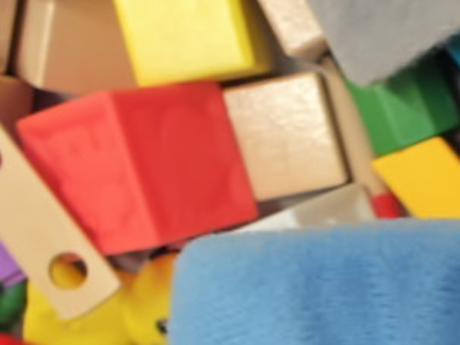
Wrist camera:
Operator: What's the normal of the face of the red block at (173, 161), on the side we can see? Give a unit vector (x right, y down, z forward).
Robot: (0.67, -0.12, -0.73)
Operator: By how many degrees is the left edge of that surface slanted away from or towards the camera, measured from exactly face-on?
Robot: 39 deg towards
